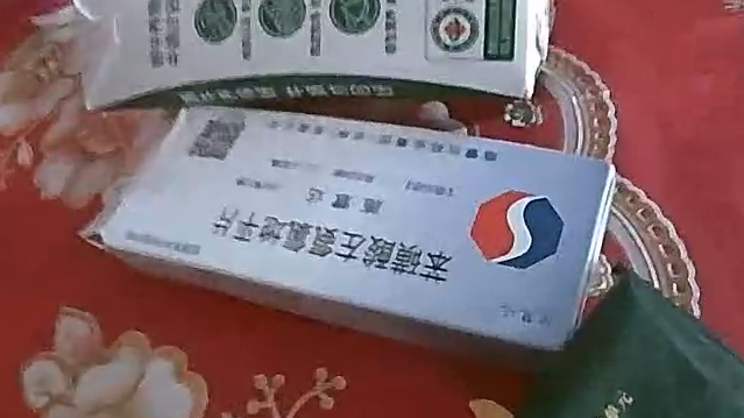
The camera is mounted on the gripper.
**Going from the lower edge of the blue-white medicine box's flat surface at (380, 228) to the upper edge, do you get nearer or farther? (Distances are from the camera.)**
farther

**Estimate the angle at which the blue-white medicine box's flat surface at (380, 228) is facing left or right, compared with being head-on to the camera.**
left by 13°

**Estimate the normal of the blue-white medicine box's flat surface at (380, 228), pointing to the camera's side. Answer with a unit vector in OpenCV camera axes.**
(-0.20, -0.56, -0.80)

